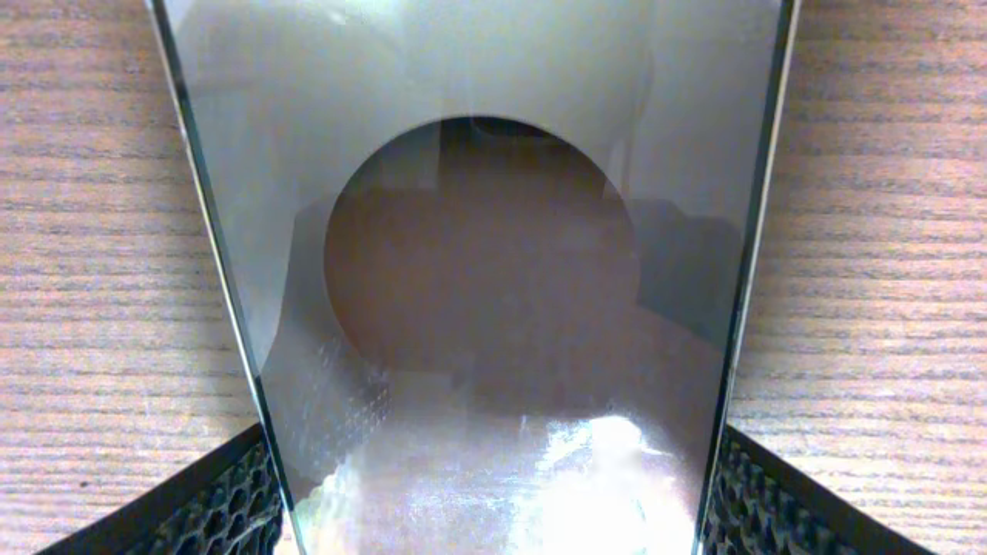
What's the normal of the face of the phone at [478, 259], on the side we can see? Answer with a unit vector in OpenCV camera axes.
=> (-0.01, 0.34, -0.94)
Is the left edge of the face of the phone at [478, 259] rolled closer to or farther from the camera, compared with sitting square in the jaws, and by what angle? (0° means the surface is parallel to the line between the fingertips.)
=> 0°
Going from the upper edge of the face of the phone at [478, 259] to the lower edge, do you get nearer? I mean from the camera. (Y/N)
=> N
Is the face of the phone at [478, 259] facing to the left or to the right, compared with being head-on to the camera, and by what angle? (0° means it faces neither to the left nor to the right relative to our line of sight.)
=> left by 2°
